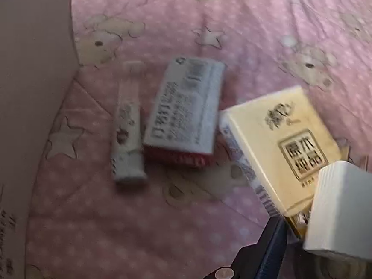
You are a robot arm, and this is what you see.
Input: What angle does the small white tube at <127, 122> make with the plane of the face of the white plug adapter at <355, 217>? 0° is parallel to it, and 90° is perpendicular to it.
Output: 17°
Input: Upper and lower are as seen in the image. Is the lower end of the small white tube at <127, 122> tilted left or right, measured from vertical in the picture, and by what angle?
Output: 2° left
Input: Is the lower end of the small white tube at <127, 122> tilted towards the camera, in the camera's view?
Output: yep
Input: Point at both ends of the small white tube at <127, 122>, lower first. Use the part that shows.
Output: <128, 184> and <133, 60>
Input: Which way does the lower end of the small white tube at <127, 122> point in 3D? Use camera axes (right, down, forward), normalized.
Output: x=0.13, y=0.81, z=-0.57
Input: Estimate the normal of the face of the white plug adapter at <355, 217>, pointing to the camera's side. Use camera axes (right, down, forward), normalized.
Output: x=0.07, y=-0.32, z=-0.94
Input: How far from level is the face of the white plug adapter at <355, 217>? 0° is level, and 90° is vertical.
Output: 12°
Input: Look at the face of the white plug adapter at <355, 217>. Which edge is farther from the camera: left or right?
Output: right
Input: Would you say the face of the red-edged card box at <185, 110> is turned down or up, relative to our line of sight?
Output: up
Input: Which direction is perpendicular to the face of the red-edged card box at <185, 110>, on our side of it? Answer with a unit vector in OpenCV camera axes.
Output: x=-0.01, y=-0.51, z=-0.86
